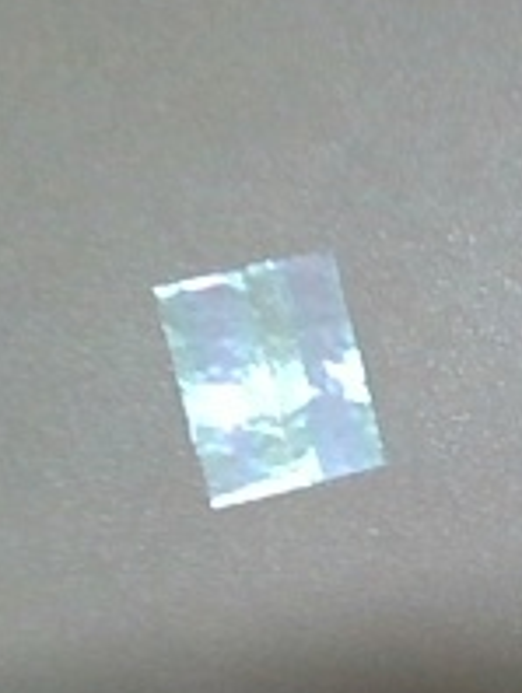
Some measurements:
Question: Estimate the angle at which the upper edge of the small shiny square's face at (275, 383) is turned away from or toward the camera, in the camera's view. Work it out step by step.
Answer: Normal (right, down, forward): x=-0.17, y=-0.13, z=-0.98
Result: away by 6 degrees

